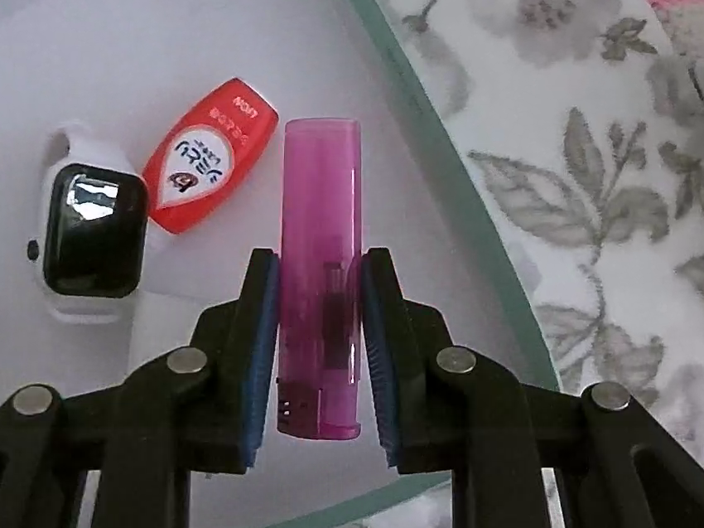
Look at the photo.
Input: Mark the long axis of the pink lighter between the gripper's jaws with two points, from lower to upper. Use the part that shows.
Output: <314, 440> and <323, 118>
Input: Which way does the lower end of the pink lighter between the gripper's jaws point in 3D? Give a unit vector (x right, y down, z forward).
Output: x=-0.02, y=1.00, z=-0.01
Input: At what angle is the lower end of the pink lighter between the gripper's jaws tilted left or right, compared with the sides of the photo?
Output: left by 2 degrees
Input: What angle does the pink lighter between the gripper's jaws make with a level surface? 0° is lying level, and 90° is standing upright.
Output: 5 degrees
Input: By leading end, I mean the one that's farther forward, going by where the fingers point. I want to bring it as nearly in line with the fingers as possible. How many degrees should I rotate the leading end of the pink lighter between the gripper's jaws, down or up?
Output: turn it down by 60 degrees
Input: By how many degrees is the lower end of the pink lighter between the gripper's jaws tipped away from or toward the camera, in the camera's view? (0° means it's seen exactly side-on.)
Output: away by 2 degrees
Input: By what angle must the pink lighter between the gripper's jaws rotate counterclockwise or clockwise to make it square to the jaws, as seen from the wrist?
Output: turn it counterclockwise by 2 degrees
